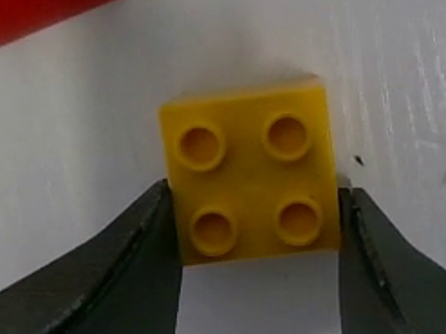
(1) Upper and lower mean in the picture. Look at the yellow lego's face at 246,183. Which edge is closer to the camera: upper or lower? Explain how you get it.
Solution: Normal (right, down, forward): (-0.15, 0.18, -0.97)
Result: Upper.
